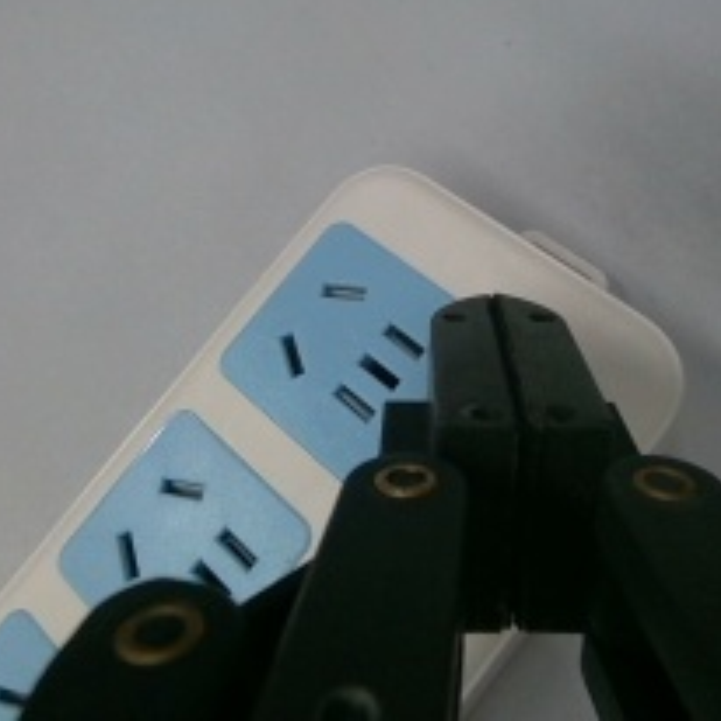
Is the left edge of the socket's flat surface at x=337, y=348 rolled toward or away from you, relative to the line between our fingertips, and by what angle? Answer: Away from me by 14°
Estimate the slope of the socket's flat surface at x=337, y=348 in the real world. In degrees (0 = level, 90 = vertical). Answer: 1°
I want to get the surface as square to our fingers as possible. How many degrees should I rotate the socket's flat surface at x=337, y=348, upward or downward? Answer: Turn it downward by 37°
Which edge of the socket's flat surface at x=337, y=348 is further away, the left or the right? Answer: The left edge
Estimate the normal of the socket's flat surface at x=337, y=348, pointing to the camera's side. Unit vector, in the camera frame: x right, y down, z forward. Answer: (-0.30, -0.25, -0.92)
